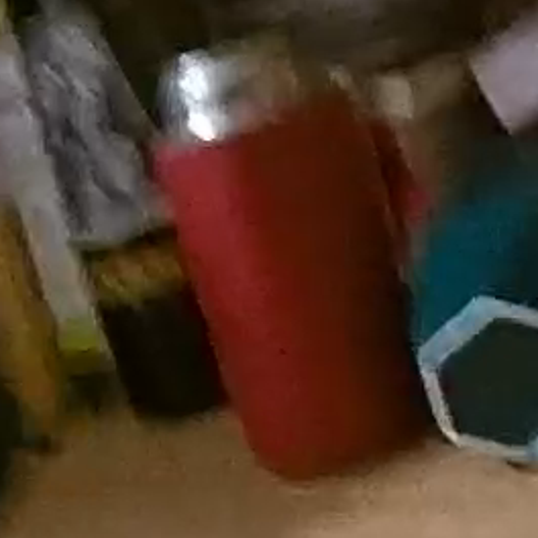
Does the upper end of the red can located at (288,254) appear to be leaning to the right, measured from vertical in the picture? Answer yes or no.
No
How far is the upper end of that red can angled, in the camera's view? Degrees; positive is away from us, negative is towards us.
-8
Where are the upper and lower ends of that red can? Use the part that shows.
(233,39) and (350,470)
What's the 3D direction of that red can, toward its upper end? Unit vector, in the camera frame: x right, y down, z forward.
(-0.29, -0.95, -0.14)
